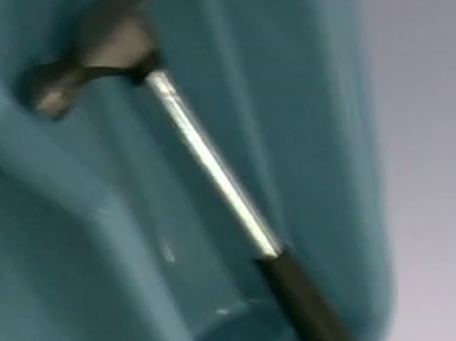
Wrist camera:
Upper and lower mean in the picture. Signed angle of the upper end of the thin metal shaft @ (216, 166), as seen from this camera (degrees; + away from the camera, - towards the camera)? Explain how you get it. Ends: upper (151, 71); lower (277, 256)
Axis, lower to upper (right, down, forward): [-0.55, -0.78, -0.31]
Result: -17
